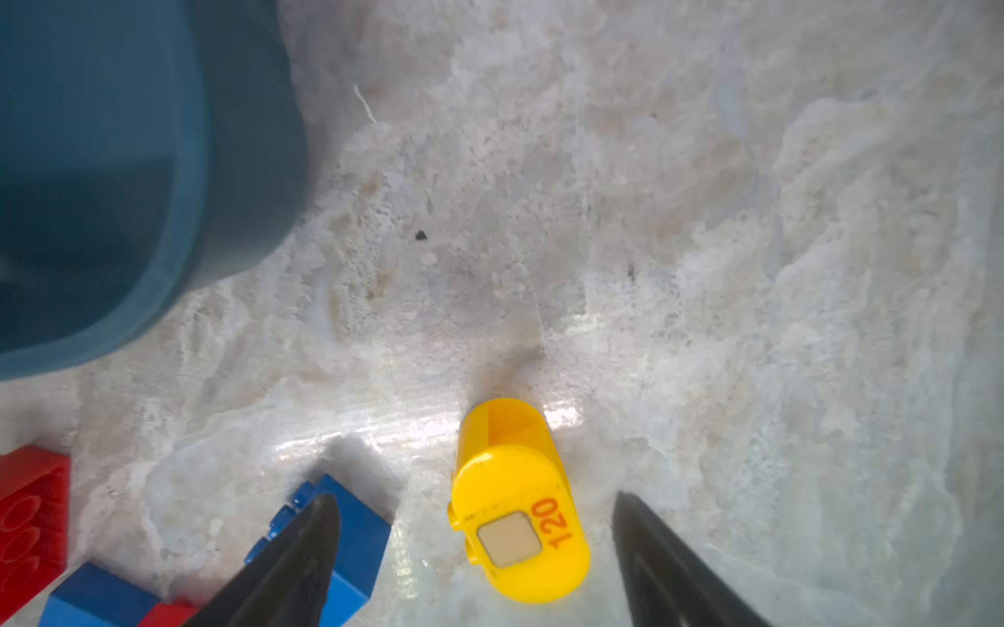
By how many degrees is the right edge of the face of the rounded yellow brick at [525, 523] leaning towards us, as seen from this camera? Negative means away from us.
-6
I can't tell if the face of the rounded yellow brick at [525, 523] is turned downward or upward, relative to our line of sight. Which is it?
down
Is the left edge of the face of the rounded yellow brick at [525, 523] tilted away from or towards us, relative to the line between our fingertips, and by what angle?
3° away
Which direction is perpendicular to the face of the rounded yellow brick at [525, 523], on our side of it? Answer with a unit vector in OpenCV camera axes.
[0.03, 0.26, -0.97]
